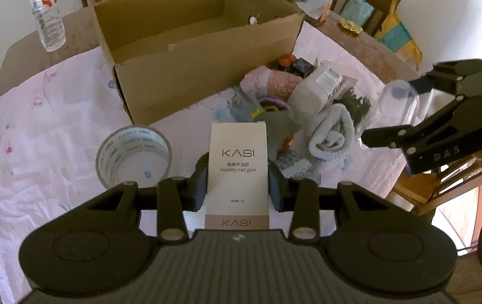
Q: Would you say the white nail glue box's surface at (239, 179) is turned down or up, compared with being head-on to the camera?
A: up
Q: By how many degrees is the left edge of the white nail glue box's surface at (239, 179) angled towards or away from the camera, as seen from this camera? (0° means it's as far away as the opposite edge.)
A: 3 deg away
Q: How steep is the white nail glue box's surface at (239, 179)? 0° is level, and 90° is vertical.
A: 13 deg
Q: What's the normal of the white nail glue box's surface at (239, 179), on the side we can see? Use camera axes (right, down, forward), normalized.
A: [-0.04, -0.38, -0.93]
